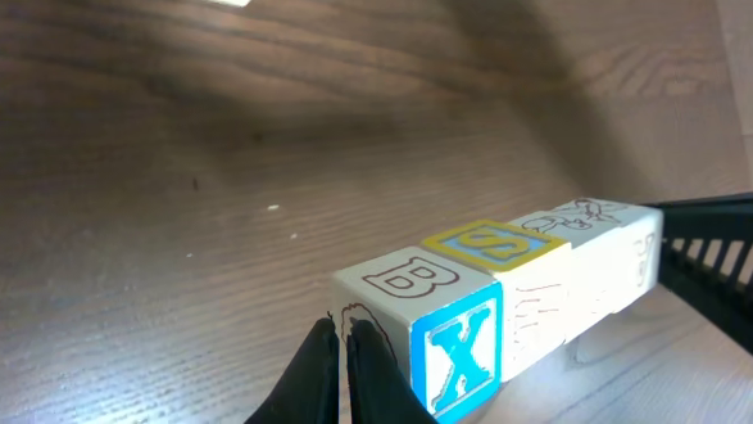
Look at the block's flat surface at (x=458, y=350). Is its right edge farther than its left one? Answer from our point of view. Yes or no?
Yes.
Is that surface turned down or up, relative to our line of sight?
Down.
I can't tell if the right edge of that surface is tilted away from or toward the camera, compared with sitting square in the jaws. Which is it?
Away.
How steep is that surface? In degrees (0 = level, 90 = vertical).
14 degrees.
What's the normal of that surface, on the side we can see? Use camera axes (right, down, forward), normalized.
x=0.61, y=0.17, z=-0.78
